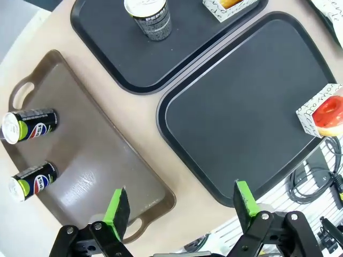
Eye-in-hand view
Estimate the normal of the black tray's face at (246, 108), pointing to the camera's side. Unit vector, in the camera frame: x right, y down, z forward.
[-0.08, 0.18, -0.98]

